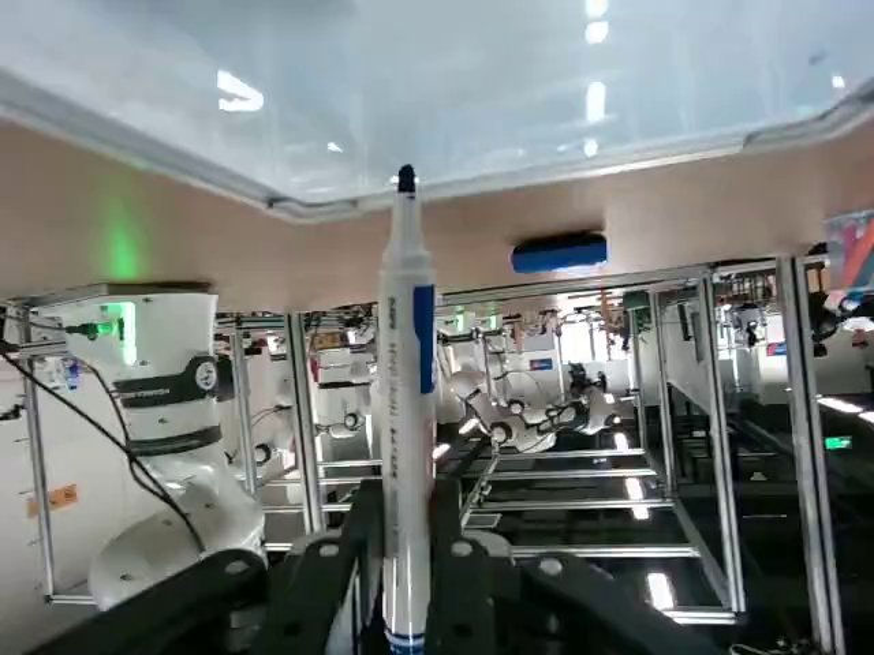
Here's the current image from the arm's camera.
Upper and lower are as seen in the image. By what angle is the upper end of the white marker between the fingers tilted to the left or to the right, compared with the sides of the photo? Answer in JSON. {"direction": "none", "degrees": 0}
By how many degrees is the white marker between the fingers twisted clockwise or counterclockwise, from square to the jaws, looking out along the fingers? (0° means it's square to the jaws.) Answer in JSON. {"direction": "none", "degrees": 0}
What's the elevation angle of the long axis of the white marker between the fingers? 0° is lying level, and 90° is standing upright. 84 degrees
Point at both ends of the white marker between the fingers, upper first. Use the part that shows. [405, 165] and [409, 653]
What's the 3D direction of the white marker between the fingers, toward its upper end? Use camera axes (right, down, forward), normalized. (0.00, -1.00, -0.05)
